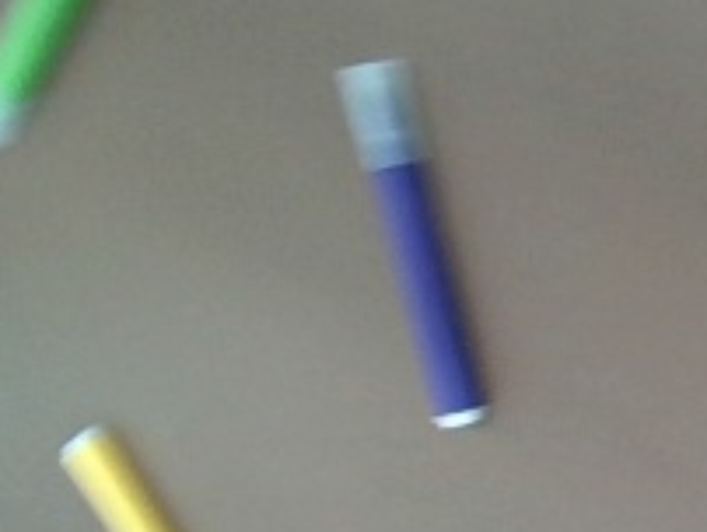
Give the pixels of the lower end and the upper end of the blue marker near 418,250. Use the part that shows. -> 466,427 and 367,63
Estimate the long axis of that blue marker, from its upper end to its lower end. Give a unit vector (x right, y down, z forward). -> (0.24, 0.97, 0.06)
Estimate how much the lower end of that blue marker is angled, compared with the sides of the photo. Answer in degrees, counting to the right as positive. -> 15
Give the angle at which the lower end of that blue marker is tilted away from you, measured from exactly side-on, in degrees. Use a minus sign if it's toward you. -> 3
